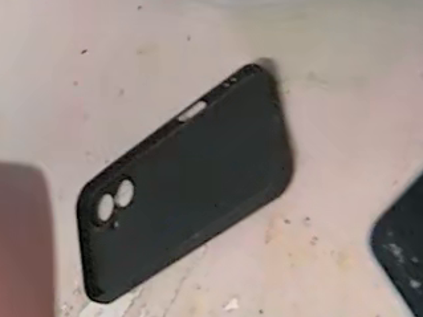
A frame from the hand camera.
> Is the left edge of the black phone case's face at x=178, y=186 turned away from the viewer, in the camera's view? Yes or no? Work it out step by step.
Normal (right, down, forward): [-0.70, -0.31, -0.64]
Result: yes
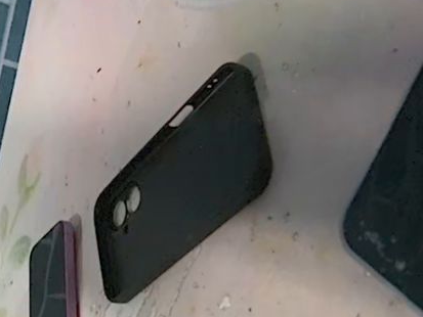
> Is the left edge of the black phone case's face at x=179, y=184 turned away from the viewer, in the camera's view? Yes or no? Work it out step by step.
Normal (right, down, forward): [-0.82, -0.22, -0.53]
Result: yes
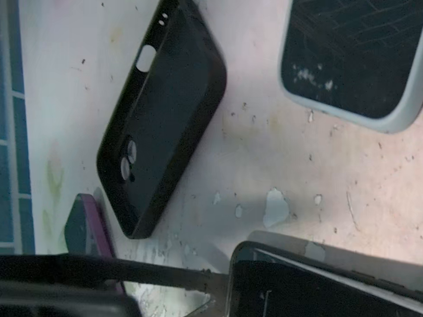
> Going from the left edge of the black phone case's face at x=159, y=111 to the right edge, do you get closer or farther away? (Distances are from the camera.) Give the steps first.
Normal (right, down, forward): [-0.88, -0.12, -0.45]
Result: closer
